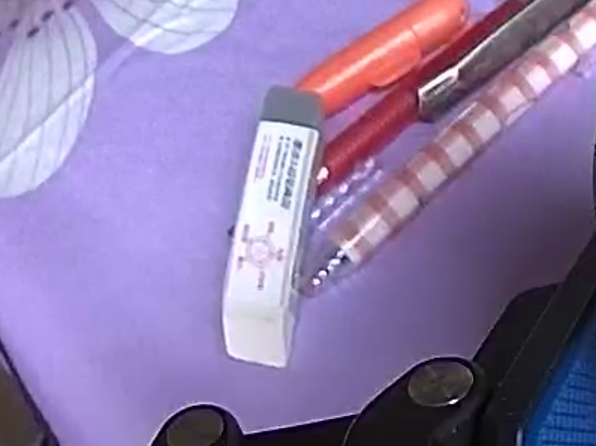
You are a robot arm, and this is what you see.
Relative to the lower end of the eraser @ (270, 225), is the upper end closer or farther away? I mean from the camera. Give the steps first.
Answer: Ends: upper (298, 89); lower (252, 362)
Axis, lower to upper (right, down, forward): (0.20, -0.92, 0.33)
Result: Farther away.
